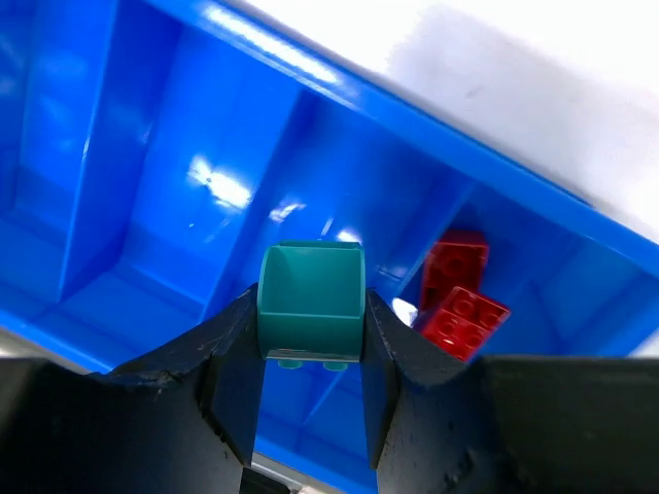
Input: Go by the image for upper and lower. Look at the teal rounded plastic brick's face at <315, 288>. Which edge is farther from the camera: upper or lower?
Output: The upper edge
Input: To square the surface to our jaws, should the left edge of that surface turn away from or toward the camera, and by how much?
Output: Turn it away from the camera by 1 degree
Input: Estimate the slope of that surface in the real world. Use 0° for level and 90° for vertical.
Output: 48 degrees
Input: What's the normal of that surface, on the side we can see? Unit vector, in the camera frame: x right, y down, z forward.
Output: (0.02, -0.41, -0.91)
